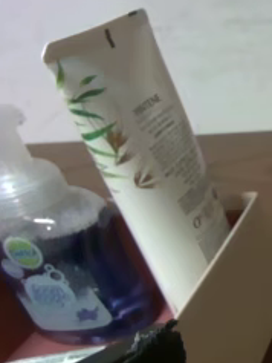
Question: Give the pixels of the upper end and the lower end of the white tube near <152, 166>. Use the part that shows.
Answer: <95, 16> and <205, 301>

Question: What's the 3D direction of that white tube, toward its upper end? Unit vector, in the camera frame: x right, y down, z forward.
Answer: (-0.33, -0.93, -0.19)

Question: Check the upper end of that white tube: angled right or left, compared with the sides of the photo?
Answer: Left

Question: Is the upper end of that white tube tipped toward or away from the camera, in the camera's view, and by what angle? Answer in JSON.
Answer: {"direction": "toward", "degrees": 11}

